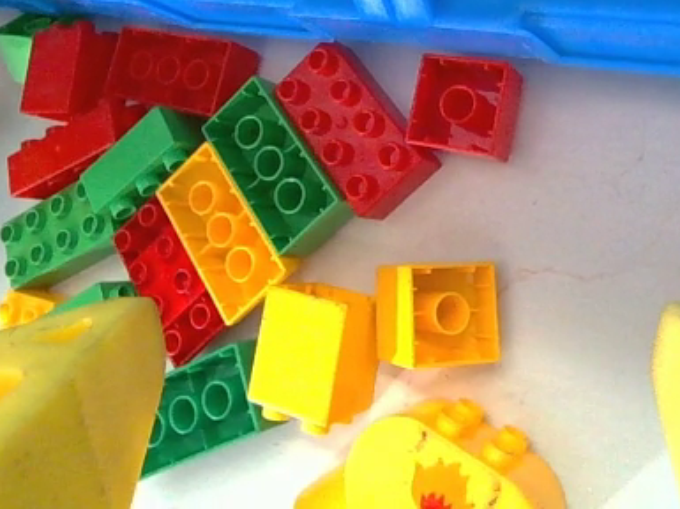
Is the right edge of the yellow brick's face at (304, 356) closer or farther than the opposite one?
closer

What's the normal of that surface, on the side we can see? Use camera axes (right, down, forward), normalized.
x=-0.44, y=0.01, z=-0.90

